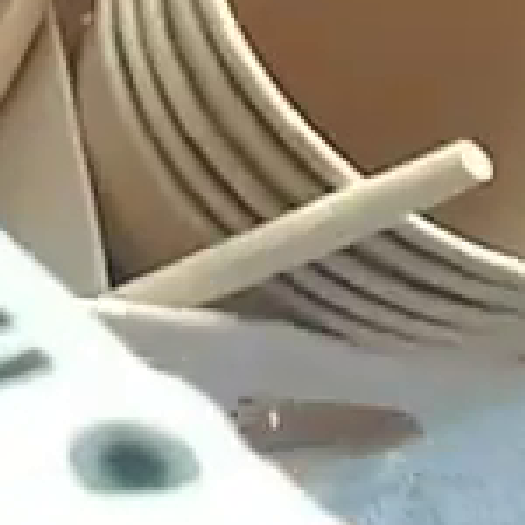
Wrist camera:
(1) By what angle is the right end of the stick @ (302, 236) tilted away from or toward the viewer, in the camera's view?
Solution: Toward by 26 degrees
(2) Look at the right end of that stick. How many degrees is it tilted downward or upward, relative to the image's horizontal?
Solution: Up by 23 degrees
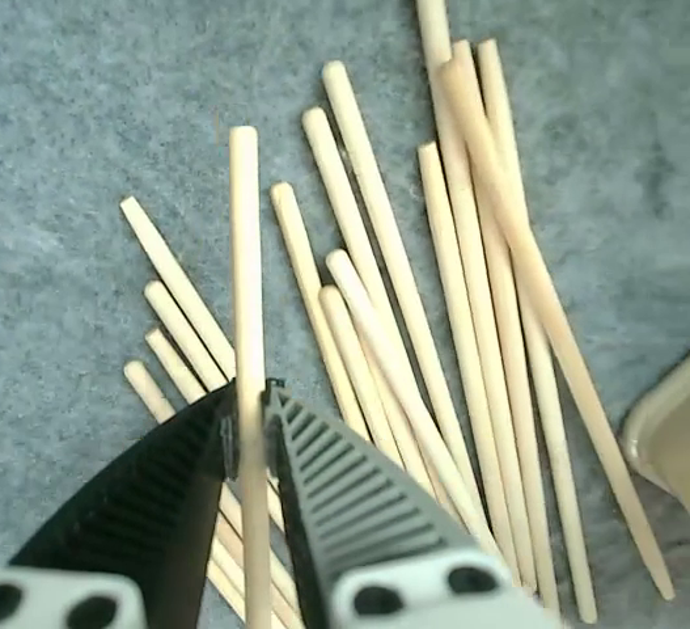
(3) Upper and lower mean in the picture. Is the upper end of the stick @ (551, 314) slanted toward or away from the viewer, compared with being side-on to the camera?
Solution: Toward
